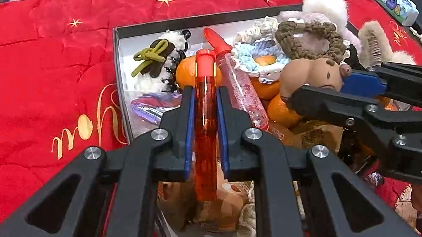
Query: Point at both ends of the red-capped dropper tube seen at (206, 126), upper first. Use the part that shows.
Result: (206, 49) and (205, 201)
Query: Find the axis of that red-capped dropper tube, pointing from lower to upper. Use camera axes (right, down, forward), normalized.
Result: [0.00, -1.00, -0.07]
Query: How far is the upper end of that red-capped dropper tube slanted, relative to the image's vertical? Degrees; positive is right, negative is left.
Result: 0
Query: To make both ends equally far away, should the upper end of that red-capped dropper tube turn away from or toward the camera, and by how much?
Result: Turn it 7 deg away from the camera.
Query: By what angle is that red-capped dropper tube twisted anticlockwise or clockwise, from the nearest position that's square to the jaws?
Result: 0 deg.
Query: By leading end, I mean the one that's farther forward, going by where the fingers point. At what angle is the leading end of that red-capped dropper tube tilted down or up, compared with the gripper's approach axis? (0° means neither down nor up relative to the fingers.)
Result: 57 deg up.
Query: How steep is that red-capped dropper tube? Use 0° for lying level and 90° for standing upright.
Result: 32 deg.
